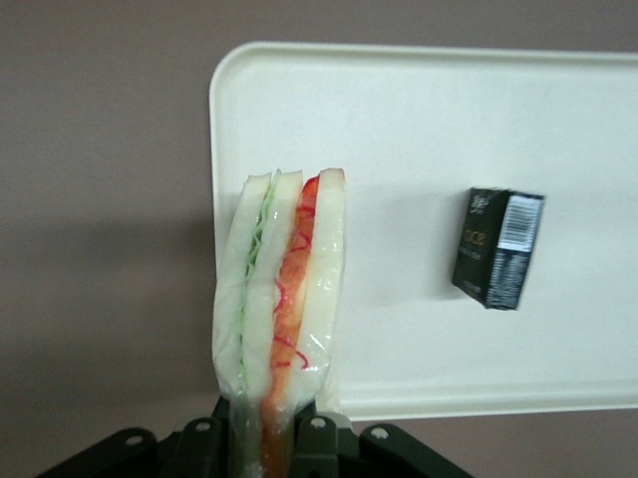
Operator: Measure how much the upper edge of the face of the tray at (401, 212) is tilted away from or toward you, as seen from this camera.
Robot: 5 degrees toward me
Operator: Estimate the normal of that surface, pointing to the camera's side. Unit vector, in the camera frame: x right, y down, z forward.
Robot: (0.07, 0.15, -0.99)
